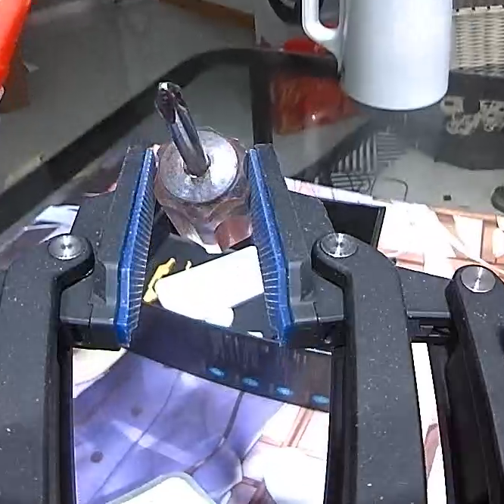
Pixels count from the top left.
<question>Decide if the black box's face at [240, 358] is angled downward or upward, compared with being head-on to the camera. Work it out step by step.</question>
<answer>Normal (right, down, forward): x=-0.36, y=0.69, z=-0.63
Result: downward</answer>
